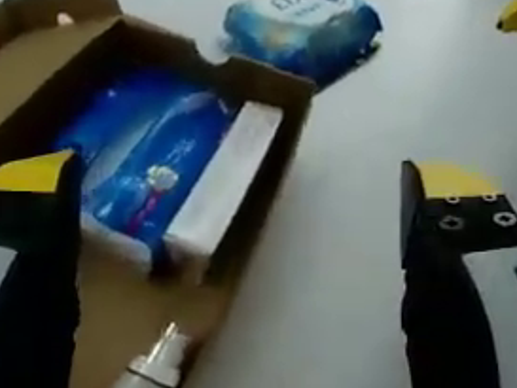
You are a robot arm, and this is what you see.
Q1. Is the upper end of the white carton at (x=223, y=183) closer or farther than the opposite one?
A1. Farther.

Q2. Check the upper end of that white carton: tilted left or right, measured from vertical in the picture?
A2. Right.

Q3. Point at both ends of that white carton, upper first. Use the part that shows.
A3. (x=267, y=102) and (x=177, y=261)

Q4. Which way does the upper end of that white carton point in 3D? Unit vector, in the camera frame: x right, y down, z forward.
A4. (0.35, -0.78, 0.51)

